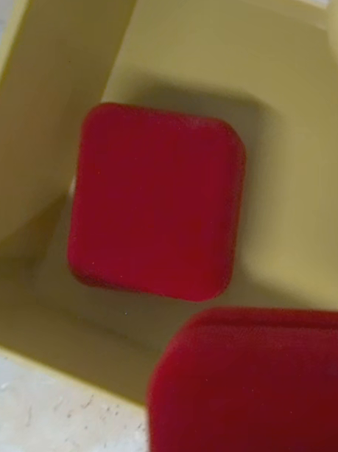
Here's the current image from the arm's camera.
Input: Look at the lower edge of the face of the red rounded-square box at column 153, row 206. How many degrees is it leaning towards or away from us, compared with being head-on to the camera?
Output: 5 deg towards
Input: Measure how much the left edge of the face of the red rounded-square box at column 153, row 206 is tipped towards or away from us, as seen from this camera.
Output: 19 deg away
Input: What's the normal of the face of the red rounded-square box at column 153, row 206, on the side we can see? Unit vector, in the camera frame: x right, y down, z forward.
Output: (-0.31, -0.04, -0.95)
